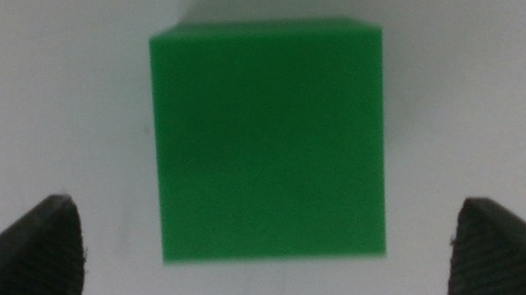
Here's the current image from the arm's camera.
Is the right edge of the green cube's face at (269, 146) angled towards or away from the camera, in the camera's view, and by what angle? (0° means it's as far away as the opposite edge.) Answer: 0 degrees
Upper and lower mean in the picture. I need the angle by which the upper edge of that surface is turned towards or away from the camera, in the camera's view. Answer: 15 degrees towards
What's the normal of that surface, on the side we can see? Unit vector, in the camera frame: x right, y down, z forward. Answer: (-0.01, 0.25, -0.97)
